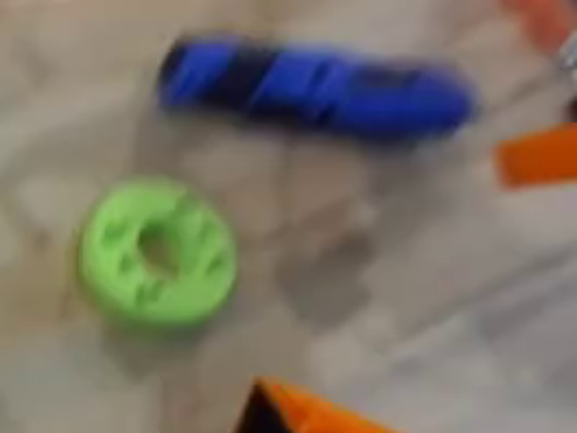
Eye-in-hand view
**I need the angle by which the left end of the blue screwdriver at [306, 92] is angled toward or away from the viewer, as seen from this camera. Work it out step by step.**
Ends: left [161, 69]; right [473, 117]
Axis, right to left (right, down, forward): (-0.84, -0.17, -0.52)
Result: 31° toward

